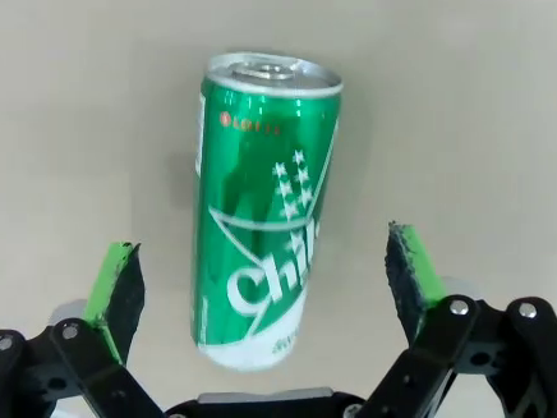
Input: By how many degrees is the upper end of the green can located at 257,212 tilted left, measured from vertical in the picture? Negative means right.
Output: -5
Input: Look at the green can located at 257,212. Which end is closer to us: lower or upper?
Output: The upper end.
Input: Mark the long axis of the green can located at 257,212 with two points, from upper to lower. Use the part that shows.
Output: 271,54 and 244,370
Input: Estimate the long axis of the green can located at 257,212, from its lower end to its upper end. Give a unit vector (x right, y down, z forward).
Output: x=0.09, y=-0.86, z=-0.51
